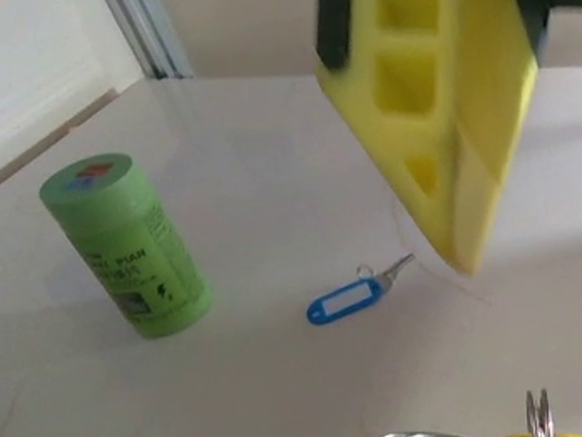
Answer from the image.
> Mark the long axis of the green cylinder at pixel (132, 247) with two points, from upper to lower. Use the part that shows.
(76, 162) and (184, 327)
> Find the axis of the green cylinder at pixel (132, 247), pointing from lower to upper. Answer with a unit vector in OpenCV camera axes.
[-0.34, -0.79, -0.50]
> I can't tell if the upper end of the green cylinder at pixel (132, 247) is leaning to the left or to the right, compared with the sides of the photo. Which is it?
To the left.
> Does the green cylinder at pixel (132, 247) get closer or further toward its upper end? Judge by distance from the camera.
Closer.
